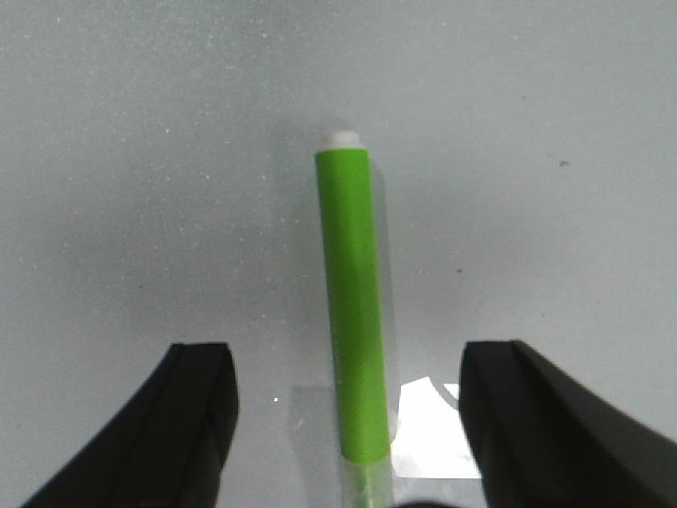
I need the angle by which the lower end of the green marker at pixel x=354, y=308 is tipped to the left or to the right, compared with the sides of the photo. right by 4°
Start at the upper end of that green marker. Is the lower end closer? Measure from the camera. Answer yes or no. no
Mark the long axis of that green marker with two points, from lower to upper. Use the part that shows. x=368, y=505 and x=342, y=131
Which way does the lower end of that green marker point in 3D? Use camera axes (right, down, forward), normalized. x=0.07, y=0.99, z=0.09
